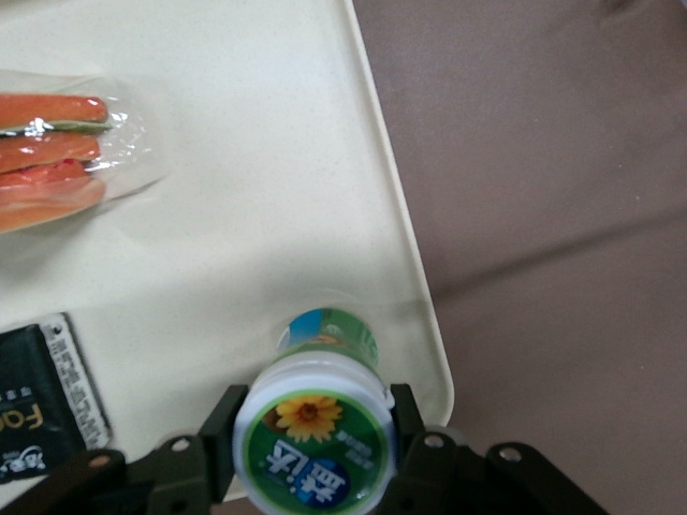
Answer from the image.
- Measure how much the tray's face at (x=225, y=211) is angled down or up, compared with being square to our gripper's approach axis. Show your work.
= Normal (right, down, forward): x=-0.02, y=0.15, z=-0.99
Fingers: x=0.02, y=-0.13, z=0.99
Result: down by 1°
